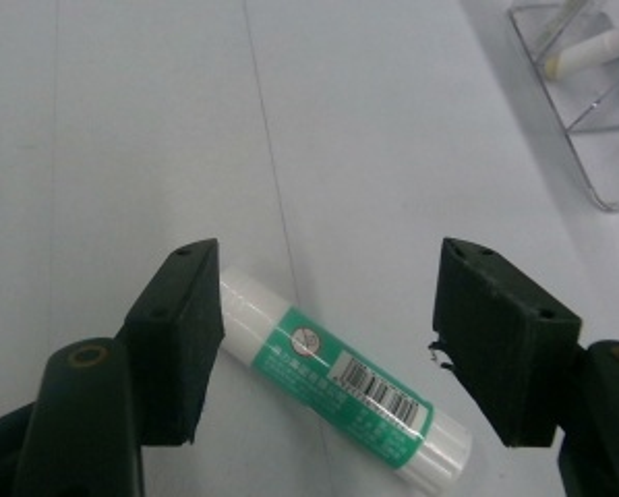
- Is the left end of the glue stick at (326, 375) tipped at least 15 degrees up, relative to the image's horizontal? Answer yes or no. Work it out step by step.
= Ends: left (209, 291); right (460, 470)
Result: yes
